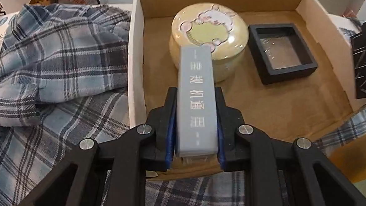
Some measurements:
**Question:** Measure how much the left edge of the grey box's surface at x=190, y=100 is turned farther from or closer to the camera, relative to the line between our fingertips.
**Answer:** closer to the camera by 2 degrees

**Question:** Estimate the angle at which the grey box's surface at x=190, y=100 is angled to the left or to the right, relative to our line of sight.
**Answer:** to the right by 2 degrees

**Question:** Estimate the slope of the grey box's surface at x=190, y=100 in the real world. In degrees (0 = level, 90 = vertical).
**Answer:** 4 degrees

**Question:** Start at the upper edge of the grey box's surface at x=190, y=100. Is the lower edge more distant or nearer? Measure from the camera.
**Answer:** nearer

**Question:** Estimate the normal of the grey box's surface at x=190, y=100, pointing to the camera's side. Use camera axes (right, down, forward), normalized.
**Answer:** x=0.00, y=-0.43, z=-0.90

